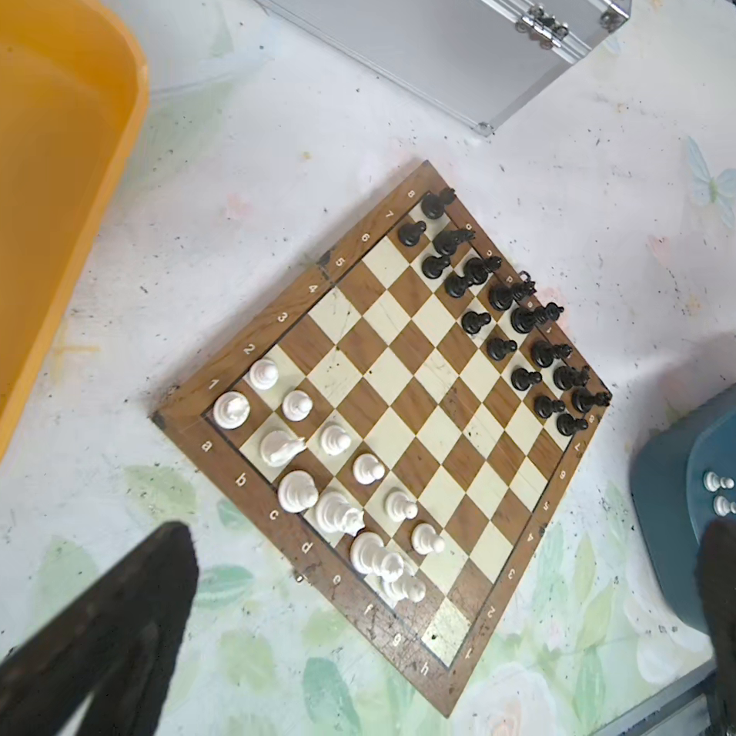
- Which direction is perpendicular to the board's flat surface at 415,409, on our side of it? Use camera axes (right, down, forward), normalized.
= [0.37, -0.08, -0.92]
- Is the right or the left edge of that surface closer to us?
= The left edge
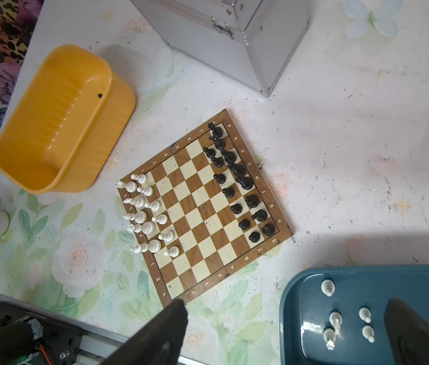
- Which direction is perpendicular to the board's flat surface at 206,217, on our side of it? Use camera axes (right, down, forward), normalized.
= [-0.45, -0.19, -0.87]
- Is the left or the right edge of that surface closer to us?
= The right edge
